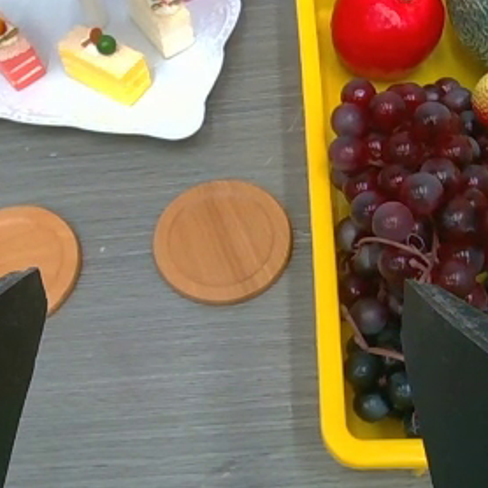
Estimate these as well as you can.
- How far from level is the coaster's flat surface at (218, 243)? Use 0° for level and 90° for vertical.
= 1 degree.
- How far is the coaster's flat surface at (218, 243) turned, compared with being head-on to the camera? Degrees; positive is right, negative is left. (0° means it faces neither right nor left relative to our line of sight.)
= -7
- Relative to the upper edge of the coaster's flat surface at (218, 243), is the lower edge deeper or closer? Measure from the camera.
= Closer.
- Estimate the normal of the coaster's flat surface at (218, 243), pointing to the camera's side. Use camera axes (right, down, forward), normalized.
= [-0.08, -0.47, -0.88]
